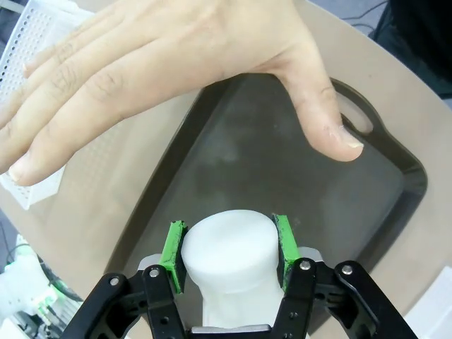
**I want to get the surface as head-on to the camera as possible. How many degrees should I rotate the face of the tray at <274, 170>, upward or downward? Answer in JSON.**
{"turn": "up", "degrees": 6}

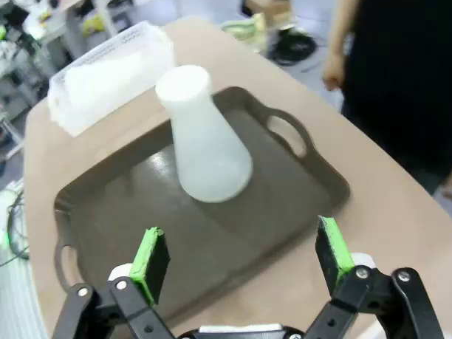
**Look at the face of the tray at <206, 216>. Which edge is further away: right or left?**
Left

